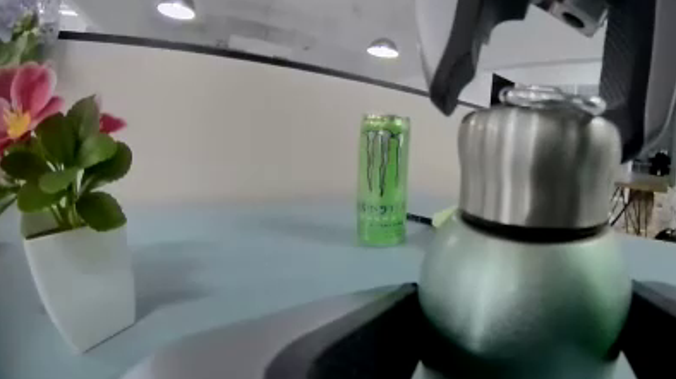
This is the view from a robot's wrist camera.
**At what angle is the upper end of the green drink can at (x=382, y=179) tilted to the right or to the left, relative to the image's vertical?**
3° right

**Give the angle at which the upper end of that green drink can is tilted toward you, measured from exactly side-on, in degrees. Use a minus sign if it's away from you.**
9

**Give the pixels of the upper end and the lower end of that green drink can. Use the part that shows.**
(x=387, y=114) and (x=380, y=245)

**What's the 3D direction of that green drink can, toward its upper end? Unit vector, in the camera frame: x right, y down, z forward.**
x=0.02, y=-0.98, z=-0.19

